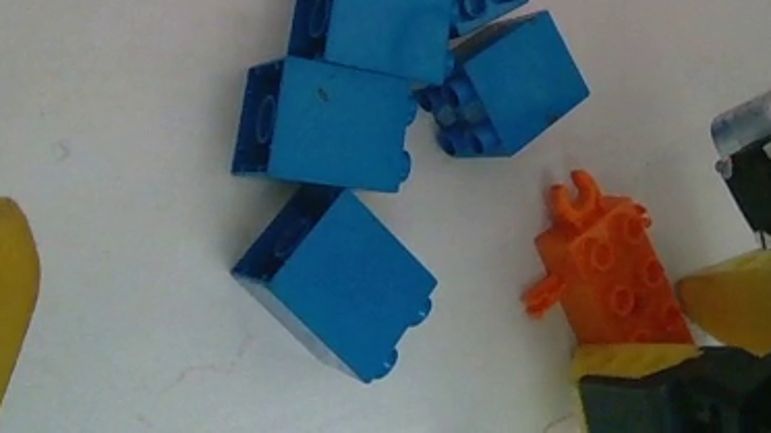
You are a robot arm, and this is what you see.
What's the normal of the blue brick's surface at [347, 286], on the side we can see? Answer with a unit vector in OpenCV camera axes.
x=0.44, y=0.08, z=-0.89
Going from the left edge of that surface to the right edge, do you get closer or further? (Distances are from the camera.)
further
